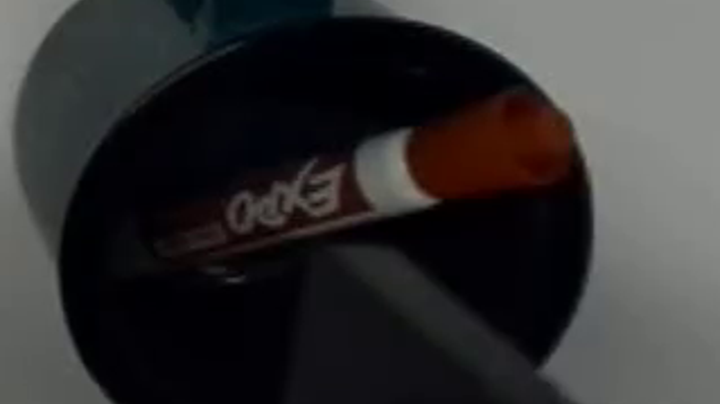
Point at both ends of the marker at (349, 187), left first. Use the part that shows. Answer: (148, 243) and (570, 125)
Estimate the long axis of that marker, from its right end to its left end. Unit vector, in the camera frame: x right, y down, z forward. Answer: (-0.74, 0.23, 0.63)
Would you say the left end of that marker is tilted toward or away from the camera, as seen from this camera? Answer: away
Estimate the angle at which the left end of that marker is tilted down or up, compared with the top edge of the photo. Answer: down by 16°
